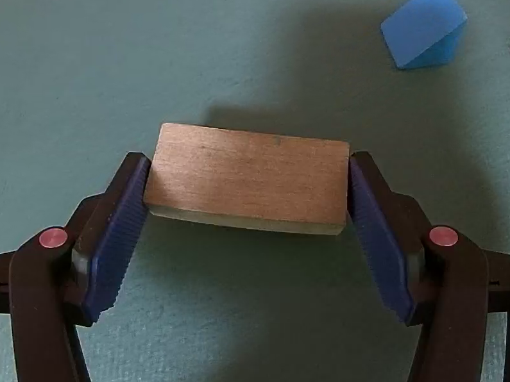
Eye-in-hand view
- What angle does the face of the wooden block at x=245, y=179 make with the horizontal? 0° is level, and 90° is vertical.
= 7°
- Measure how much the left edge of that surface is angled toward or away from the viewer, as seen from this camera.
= 3° away
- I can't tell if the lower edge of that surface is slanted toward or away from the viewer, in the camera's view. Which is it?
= Toward
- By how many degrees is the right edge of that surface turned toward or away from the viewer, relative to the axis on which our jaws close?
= 3° toward
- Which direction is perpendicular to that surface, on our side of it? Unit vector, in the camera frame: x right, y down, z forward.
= [-0.02, -0.28, -0.96]
